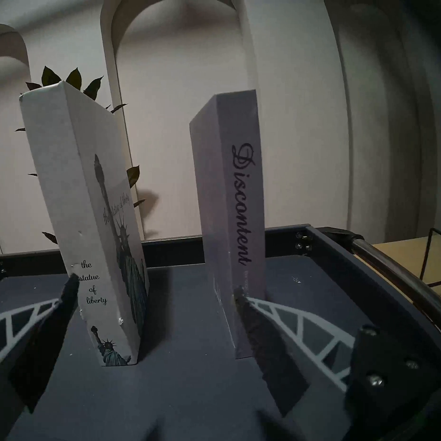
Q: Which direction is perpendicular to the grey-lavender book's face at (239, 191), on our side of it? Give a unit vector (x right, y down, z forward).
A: x=0.21, y=0.28, z=-0.94
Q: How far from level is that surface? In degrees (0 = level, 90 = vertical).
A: 88 deg
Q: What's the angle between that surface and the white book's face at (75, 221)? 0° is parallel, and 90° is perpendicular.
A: 1 deg
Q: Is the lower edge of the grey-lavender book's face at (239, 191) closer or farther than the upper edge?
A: farther
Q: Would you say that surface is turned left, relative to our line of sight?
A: no
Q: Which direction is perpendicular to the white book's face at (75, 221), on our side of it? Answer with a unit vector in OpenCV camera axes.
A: x=0.19, y=0.27, z=-0.94
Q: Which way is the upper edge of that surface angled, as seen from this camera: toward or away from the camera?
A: toward the camera
